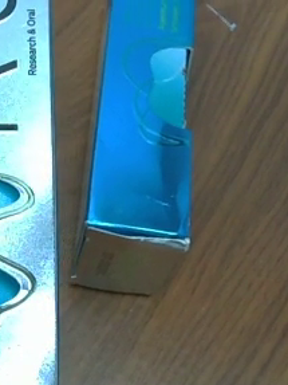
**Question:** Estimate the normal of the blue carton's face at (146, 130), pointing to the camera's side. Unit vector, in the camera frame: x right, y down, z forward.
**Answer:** x=0.27, y=-0.58, z=-0.76

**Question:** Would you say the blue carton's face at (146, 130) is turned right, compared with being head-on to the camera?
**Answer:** Yes

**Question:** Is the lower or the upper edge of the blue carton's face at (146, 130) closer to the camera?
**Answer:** The lower edge

